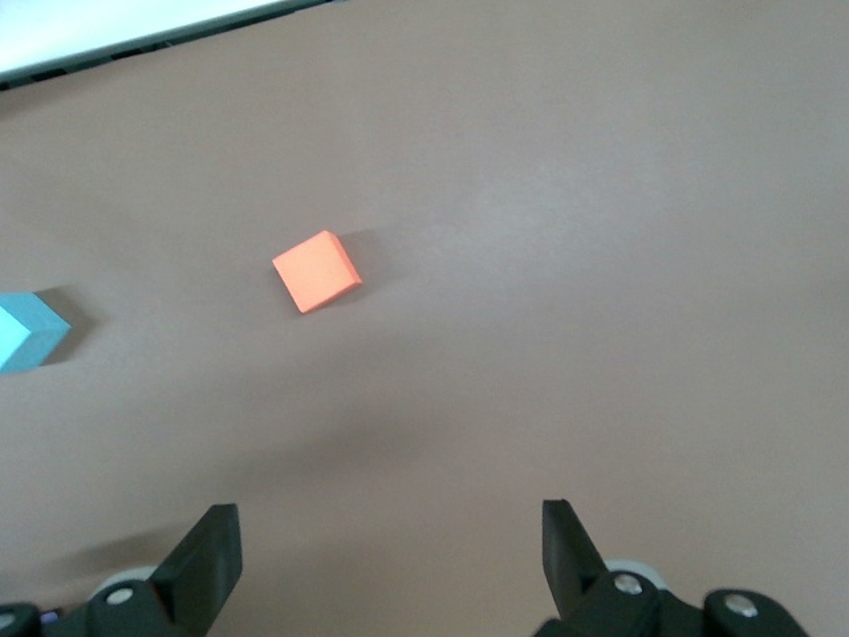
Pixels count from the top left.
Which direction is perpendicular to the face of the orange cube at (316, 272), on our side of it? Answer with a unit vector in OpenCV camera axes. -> x=-0.03, y=0.08, z=-1.00
